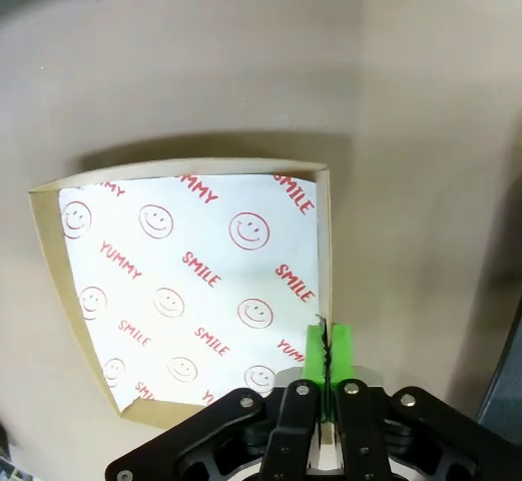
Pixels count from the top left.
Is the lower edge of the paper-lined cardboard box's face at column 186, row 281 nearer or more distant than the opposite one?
More distant
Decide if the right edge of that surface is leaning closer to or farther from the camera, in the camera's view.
Closer
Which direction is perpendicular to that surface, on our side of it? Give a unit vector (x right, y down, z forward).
[-0.17, 0.39, -0.90]
